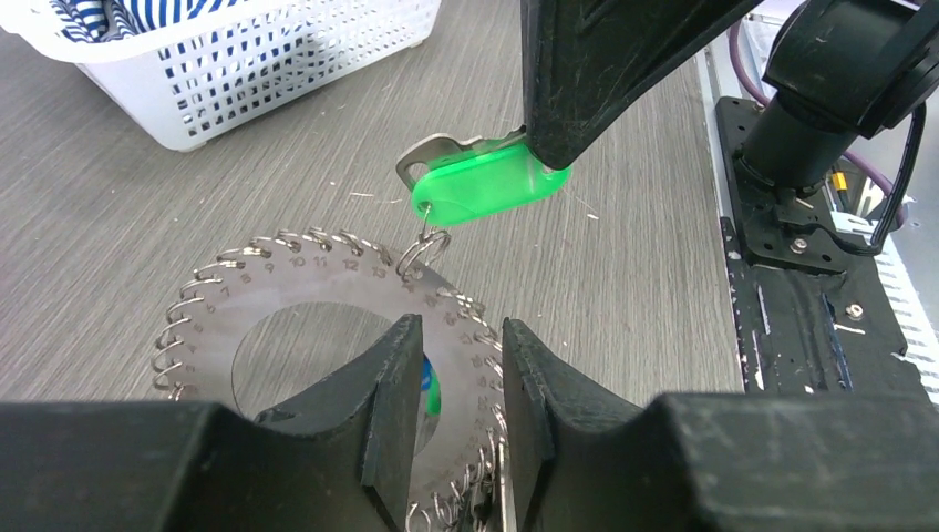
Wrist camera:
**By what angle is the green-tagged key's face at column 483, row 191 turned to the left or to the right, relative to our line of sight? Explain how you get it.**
Normal (right, down, forward): [0.16, 0.61, -0.78]
Result: 12° right

